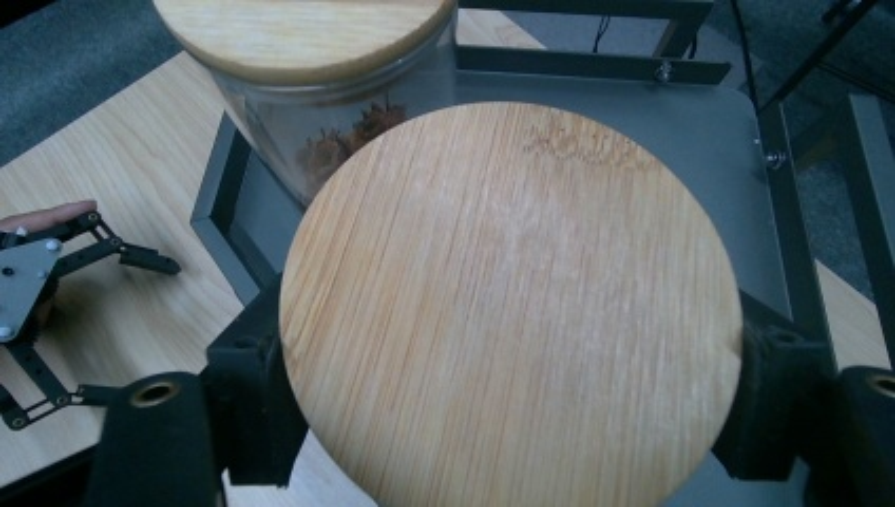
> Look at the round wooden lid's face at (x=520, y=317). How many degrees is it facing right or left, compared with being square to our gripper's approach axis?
1 degree left
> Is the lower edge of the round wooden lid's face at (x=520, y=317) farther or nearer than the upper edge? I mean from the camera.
Nearer
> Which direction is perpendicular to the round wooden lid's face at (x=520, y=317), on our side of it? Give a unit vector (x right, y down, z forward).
(-0.01, -0.35, -0.94)
